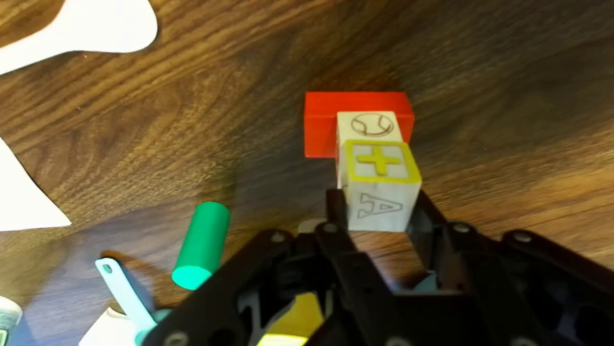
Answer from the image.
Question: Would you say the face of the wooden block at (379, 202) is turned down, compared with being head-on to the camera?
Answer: yes

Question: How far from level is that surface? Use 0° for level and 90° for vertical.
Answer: 2°

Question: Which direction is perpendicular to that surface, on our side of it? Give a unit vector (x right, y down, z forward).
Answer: [-0.04, 0.63, -0.78]

